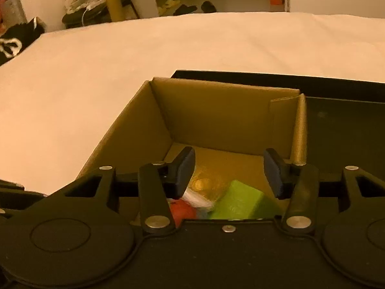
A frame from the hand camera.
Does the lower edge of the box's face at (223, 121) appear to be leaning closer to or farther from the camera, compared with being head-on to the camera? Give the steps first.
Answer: Normal (right, down, forward): (-0.37, 0.71, -0.60)
Result: farther
